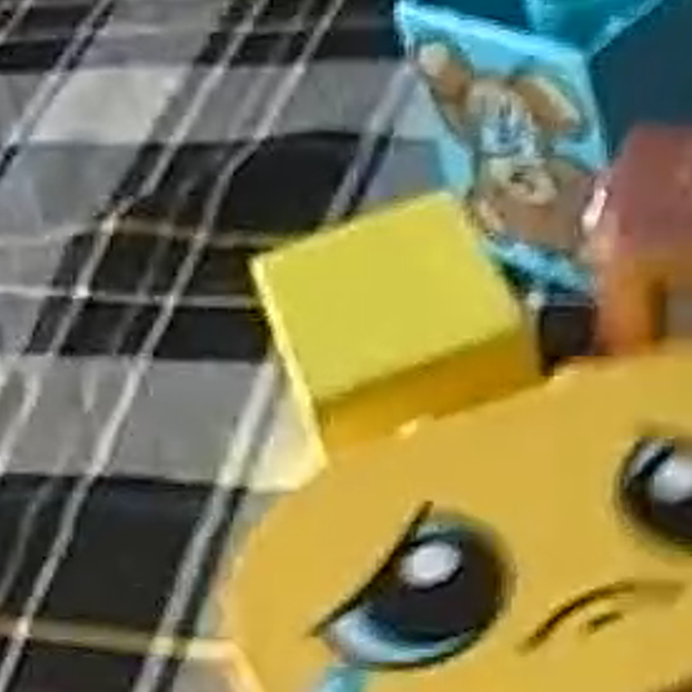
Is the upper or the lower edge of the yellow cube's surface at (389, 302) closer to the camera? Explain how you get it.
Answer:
Normal (right, down, forward): x=-0.23, y=-0.70, z=-0.68
Result: the lower edge
